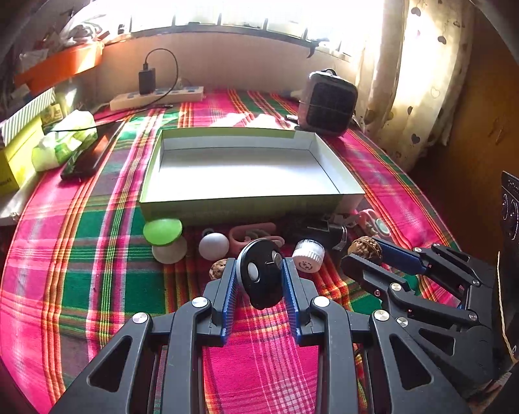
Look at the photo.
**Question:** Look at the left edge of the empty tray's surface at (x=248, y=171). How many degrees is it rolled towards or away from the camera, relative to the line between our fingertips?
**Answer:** 9° towards

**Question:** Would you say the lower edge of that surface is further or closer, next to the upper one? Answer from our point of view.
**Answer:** closer

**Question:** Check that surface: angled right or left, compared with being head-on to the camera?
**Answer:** right

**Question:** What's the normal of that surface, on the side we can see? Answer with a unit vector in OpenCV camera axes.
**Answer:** (0.18, -0.67, -0.72)

